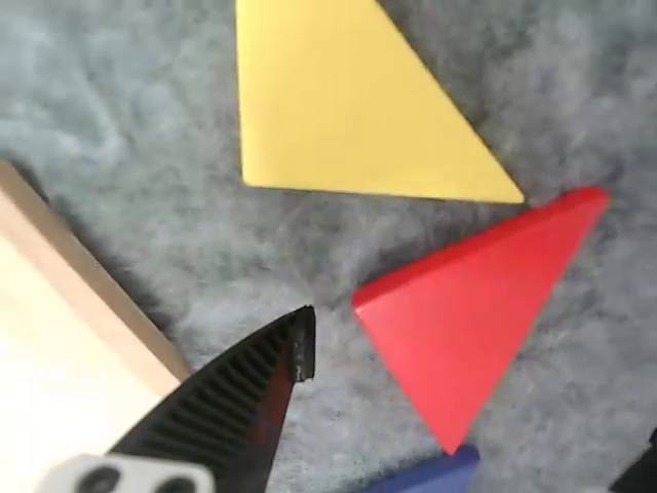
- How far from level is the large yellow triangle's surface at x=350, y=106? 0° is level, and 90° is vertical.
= 1 degree
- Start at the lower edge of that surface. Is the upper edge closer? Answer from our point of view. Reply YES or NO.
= YES
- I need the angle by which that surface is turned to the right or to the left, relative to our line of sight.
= 0 degrees
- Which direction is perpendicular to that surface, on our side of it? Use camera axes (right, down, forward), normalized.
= (-0.04, 0.43, -0.90)
